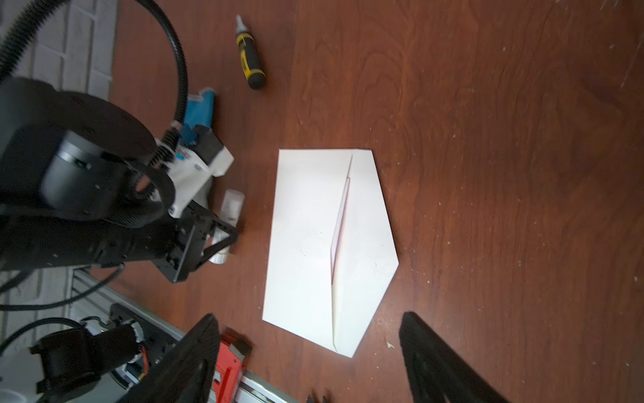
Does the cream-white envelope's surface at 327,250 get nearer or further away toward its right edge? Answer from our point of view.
Nearer.
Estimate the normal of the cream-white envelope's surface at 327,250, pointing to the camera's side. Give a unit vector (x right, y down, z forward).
[-0.41, -0.03, -0.91]
